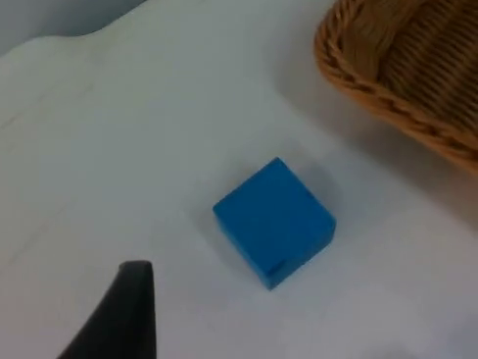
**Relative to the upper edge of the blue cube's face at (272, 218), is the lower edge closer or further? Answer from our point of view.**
closer

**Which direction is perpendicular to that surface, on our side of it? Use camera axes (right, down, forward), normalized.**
x=-0.06, y=-0.30, z=-0.95

